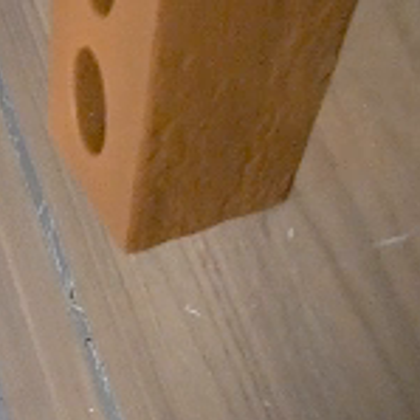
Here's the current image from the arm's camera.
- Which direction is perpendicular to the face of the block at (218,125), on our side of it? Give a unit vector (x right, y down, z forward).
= (0.46, 0.59, -0.66)
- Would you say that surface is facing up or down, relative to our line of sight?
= down
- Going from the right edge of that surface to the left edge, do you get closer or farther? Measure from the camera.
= closer
